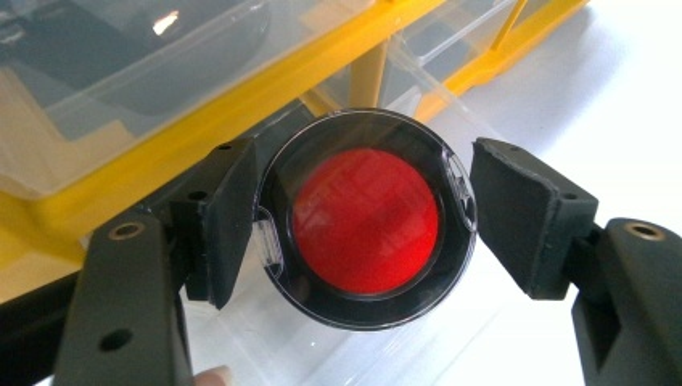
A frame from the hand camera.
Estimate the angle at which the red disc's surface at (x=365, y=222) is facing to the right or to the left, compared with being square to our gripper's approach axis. To the right by 1°
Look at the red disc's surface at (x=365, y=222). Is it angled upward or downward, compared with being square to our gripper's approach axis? Upward
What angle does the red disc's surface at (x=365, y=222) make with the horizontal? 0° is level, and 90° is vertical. 13°
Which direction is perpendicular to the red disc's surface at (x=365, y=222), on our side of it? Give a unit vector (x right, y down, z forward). x=0.02, y=-0.18, z=-0.98
